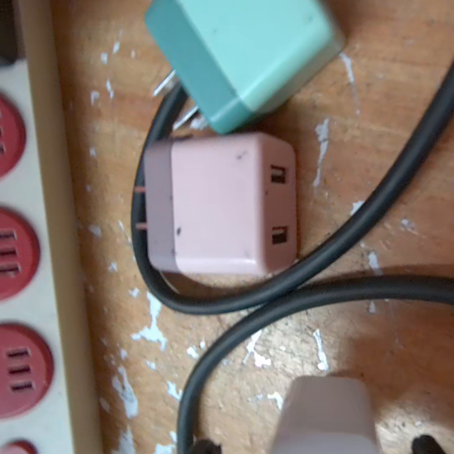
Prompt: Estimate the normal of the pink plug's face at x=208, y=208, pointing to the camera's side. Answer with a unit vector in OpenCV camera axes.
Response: (-0.58, 0.05, -0.81)

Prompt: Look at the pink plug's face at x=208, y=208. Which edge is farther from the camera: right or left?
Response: left

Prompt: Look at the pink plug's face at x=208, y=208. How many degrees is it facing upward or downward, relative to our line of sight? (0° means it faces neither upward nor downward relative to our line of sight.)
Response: 1 degree down

